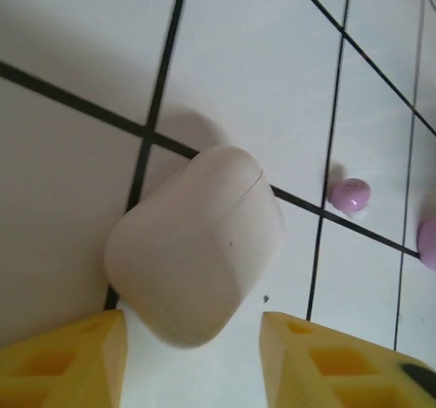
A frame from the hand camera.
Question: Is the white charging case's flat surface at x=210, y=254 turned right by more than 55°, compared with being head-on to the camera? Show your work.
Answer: Normal (right, down, forward): [0.68, -0.05, -0.74]
Result: no

